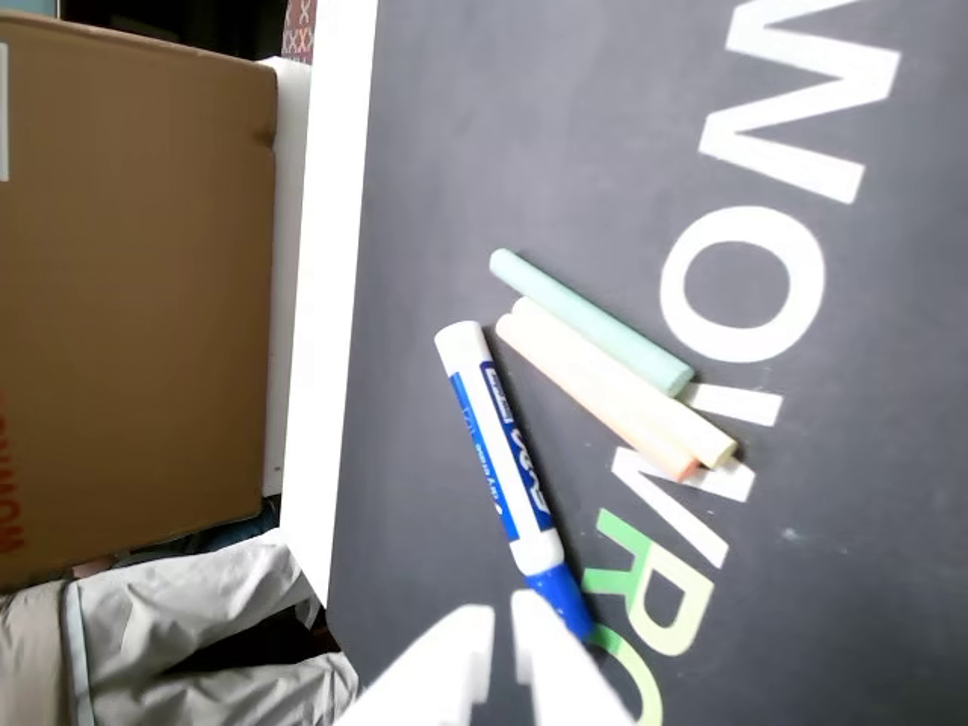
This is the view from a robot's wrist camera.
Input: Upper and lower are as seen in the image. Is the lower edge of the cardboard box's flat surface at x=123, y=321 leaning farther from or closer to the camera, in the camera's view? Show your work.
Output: Normal (right, down, forward): [0.56, 0.35, -0.75]
Result: farther from the camera
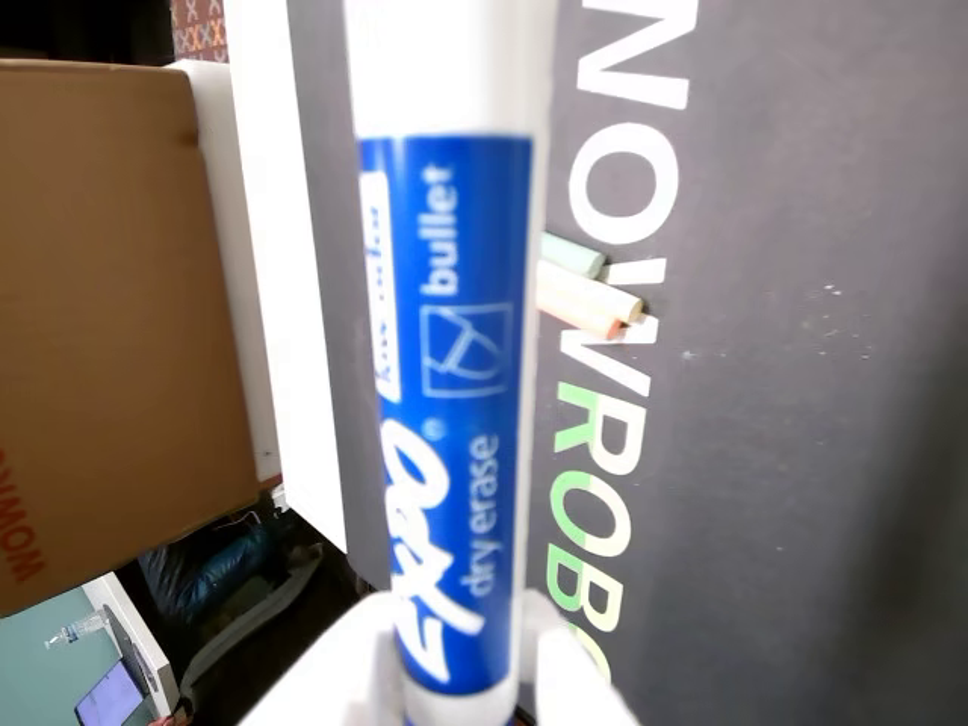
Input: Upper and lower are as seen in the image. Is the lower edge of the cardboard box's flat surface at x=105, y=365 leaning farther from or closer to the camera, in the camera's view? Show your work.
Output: Normal (right, down, forward): [0.68, 0.27, -0.68]
Result: farther from the camera
